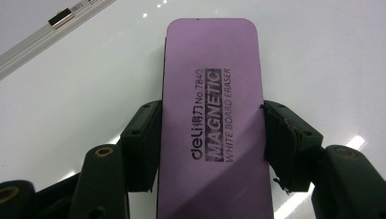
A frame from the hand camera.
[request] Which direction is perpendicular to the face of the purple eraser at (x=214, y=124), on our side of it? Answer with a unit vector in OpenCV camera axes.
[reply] [-0.02, -0.28, -0.96]
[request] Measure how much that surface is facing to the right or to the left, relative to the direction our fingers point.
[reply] left by 1°
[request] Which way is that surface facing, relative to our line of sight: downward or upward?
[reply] up
